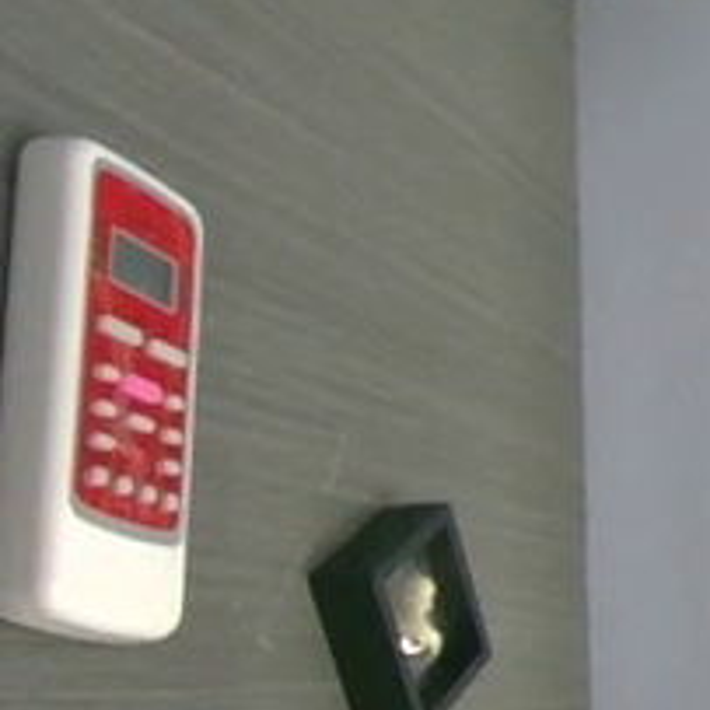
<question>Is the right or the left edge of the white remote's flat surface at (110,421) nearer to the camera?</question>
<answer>Left.</answer>
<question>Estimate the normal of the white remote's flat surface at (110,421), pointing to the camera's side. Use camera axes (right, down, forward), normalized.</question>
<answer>(0.89, -0.08, -0.46)</answer>
